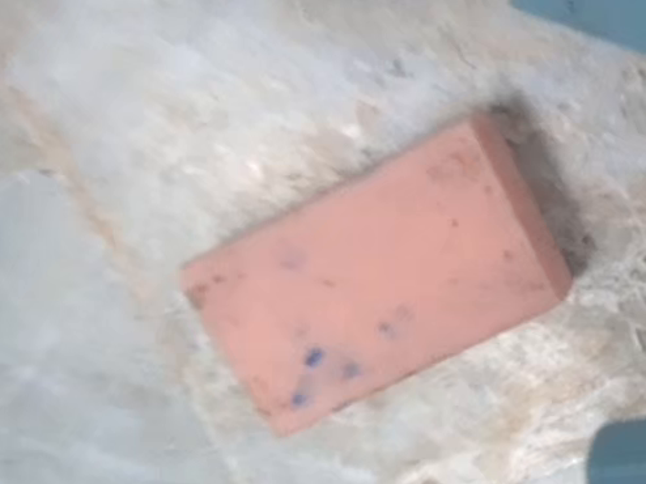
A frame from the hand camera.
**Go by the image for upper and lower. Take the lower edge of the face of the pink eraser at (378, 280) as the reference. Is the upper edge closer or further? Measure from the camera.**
closer

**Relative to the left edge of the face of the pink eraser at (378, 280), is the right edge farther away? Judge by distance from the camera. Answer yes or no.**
no

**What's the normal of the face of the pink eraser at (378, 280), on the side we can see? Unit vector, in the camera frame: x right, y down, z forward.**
[-0.44, 0.26, -0.86]

